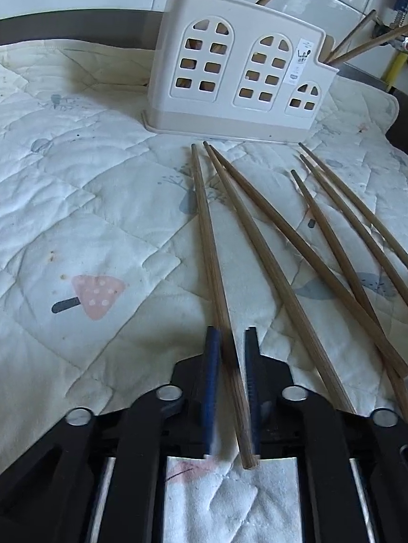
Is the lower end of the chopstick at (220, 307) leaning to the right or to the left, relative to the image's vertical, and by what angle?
11° right.

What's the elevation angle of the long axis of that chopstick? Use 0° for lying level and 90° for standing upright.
0°.

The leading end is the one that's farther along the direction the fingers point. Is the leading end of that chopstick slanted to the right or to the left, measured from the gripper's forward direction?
Left.

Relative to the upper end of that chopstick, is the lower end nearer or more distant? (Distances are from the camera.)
Nearer.

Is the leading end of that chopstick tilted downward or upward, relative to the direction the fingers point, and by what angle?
36° up.

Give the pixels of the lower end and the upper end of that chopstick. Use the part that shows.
(252, 468) and (192, 144)

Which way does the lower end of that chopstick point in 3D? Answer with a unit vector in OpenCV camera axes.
x=0.12, y=0.79, z=-0.60

